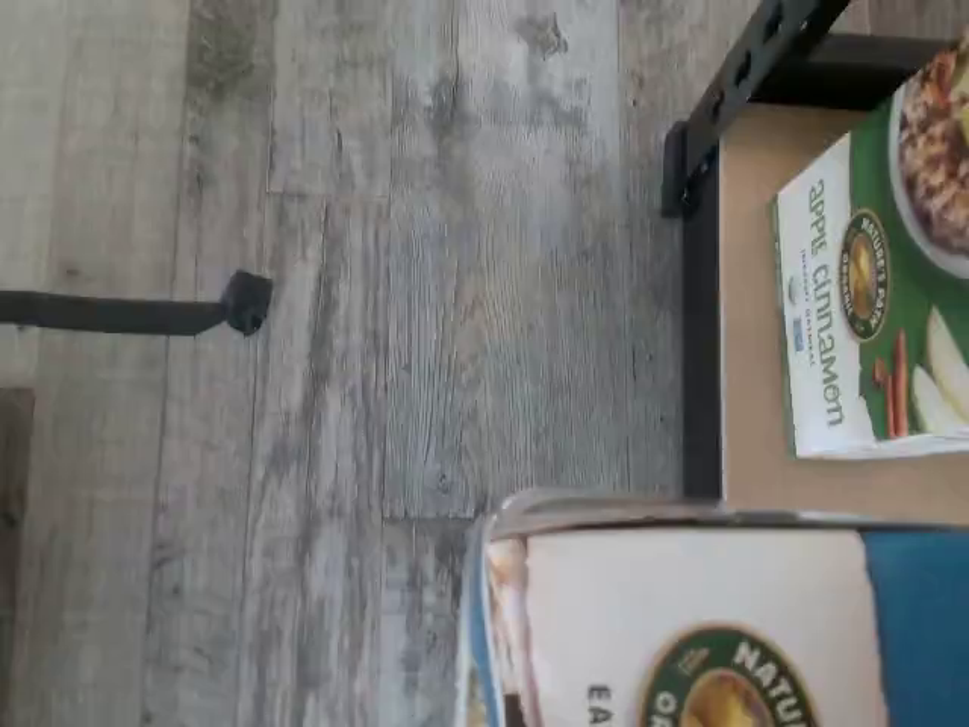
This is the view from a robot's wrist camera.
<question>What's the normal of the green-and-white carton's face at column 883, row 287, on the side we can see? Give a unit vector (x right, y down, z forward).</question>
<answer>(-1.00, 0.02, -0.09)</answer>
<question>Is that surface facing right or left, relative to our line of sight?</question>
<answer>left</answer>
